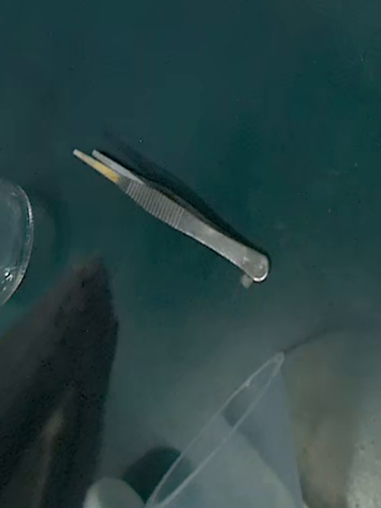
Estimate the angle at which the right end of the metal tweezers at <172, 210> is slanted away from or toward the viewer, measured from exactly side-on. 34 degrees toward the viewer
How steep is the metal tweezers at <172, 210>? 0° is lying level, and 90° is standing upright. 3 degrees
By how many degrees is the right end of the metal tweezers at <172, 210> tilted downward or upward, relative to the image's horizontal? 34 degrees downward
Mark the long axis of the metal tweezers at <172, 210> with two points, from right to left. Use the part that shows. <268, 274> and <76, 147>
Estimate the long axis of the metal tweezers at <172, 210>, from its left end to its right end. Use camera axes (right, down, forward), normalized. (0.73, 0.46, -0.50)
